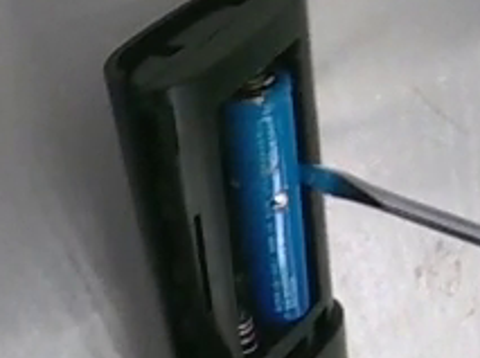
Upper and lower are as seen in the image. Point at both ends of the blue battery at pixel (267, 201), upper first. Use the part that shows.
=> (251, 75) and (283, 327)
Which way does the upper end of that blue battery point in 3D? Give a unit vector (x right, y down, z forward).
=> [-0.13, -0.86, -0.49]
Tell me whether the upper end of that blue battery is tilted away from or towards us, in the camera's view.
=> Towards us.
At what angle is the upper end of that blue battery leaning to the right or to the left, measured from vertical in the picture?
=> To the left by 7 degrees.
